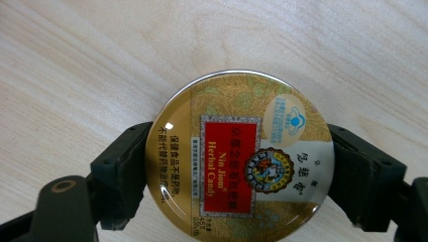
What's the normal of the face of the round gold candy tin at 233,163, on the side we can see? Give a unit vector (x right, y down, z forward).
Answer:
(-0.02, 0.20, -0.98)
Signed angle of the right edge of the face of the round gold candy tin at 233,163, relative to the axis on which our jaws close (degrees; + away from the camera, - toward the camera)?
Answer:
-2
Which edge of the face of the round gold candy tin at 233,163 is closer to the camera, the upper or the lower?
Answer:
the upper edge
